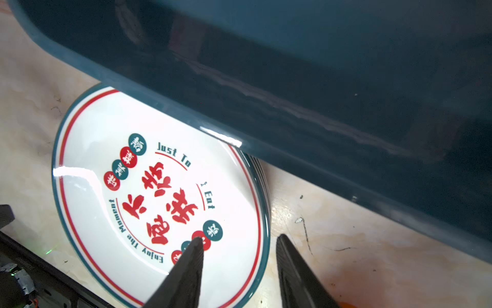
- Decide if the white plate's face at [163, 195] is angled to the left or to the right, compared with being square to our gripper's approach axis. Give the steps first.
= Normal (right, down, forward): x=-0.22, y=0.25, z=-0.94
Fingers: x=-0.04, y=-0.49, z=0.87
Result: Left.
